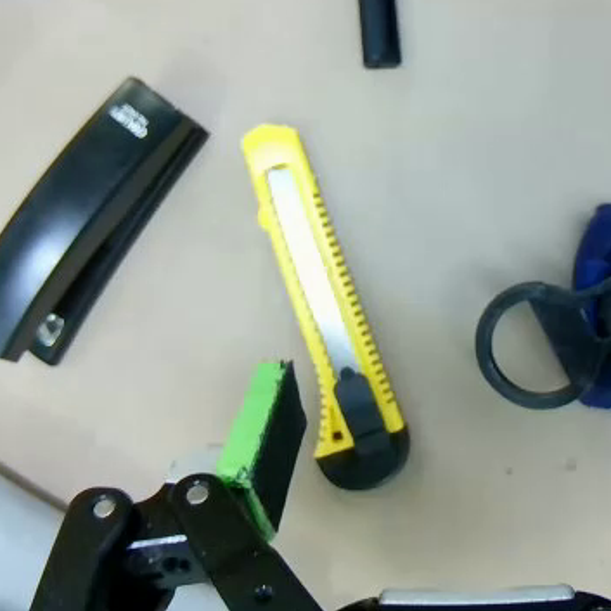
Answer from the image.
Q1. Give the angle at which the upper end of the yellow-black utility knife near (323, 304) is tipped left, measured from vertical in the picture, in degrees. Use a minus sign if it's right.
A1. 18

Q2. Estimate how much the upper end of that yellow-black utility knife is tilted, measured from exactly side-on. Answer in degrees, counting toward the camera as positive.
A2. -1

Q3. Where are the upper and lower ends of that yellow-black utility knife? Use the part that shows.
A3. (269, 123) and (384, 482)

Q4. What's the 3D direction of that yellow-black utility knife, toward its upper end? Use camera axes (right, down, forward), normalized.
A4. (-0.30, -0.95, 0.03)

